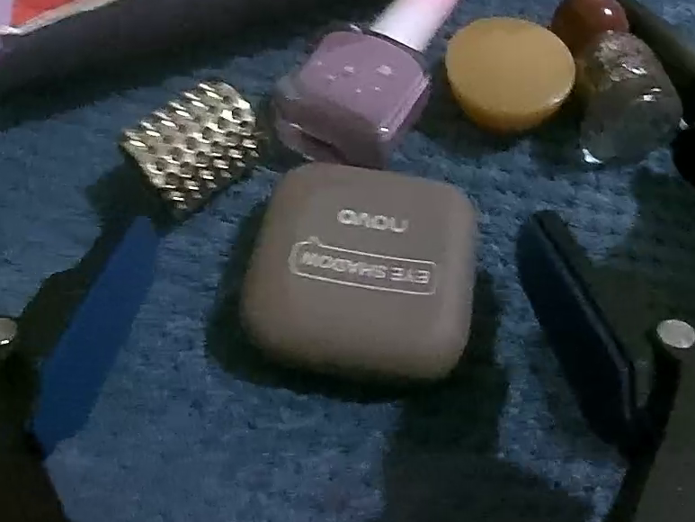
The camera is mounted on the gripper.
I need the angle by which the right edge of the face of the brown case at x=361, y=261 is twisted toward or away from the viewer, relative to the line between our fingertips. 0°
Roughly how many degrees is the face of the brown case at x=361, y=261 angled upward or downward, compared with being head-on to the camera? 24° upward
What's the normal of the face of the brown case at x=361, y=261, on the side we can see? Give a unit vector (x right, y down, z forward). [0.03, -0.40, -0.91]
